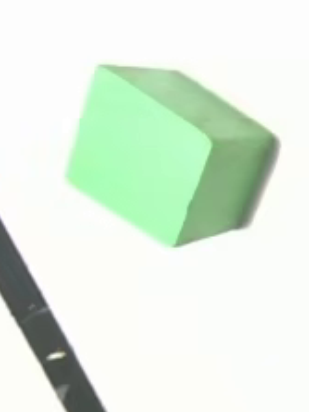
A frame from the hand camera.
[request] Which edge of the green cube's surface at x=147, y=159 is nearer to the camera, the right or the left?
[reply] The right edge.
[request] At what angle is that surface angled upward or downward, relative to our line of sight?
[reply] 7° downward.
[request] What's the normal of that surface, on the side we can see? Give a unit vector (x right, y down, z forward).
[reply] (-0.55, 0.15, -0.82)
